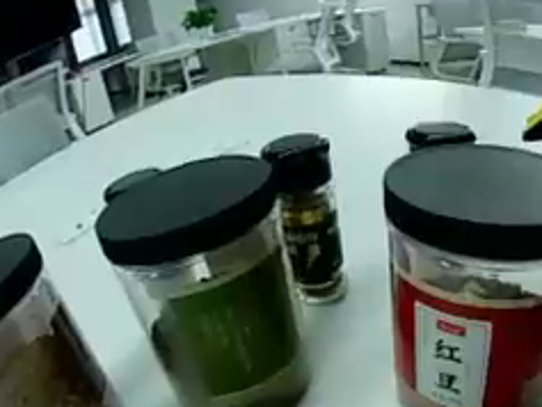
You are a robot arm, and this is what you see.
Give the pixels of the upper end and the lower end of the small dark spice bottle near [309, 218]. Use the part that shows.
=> [296, 134] and [321, 302]
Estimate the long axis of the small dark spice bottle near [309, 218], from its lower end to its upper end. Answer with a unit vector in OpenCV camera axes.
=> [-0.18, -0.91, -0.38]
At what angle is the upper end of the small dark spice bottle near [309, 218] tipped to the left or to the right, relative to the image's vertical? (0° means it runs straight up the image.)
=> 9° to the left
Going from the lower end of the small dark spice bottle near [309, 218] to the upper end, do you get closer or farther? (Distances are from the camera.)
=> closer
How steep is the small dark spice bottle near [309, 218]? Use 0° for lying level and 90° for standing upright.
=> 88°
